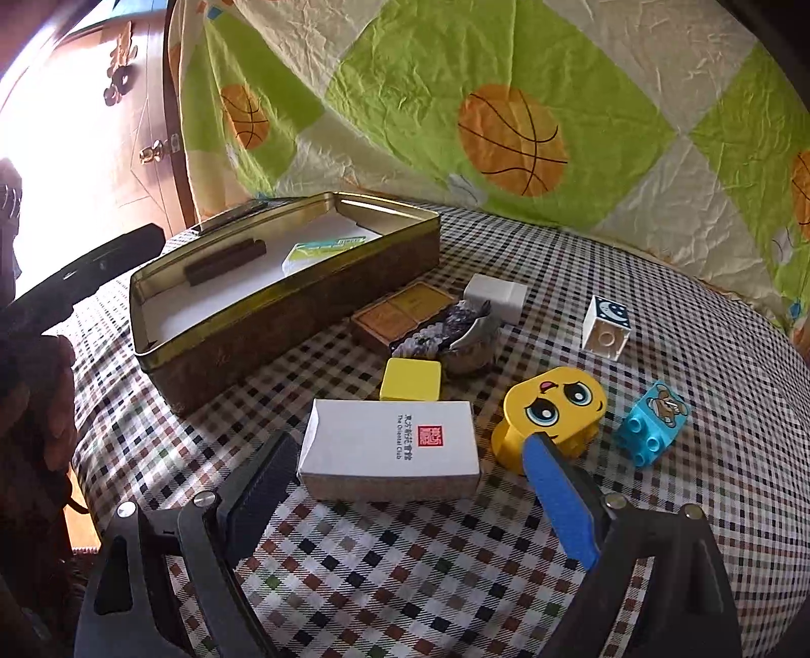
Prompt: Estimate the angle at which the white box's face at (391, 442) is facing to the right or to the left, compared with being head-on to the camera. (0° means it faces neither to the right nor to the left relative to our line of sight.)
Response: Left by 3 deg.

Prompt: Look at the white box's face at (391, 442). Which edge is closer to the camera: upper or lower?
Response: Lower.

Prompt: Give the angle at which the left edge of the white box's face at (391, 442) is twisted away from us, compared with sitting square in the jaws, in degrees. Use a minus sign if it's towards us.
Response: 0

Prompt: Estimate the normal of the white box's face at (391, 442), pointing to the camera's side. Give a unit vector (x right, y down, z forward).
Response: (-0.01, -0.78, -0.63)

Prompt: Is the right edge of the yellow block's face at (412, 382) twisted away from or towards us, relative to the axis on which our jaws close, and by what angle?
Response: Towards by 1 deg.

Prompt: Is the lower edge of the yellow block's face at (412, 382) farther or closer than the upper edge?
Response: Closer.

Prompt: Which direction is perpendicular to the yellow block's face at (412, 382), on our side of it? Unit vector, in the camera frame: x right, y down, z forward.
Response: (-0.02, -0.77, -0.63)

